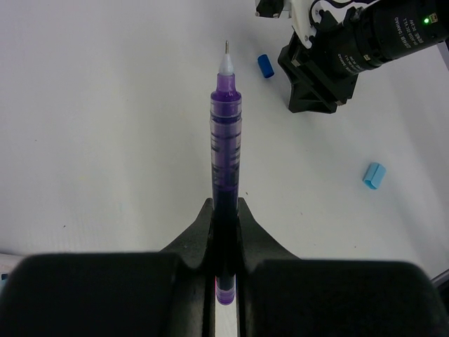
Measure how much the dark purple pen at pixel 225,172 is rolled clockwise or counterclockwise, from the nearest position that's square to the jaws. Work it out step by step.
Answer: Ends: upper 227,41; lower 223,304
Axis, lower to upper (right, down, forward): x=0.01, y=-0.86, z=-0.51
Fingers: x=0.01, y=-0.77, z=0.64
Result: Clockwise by 2°.
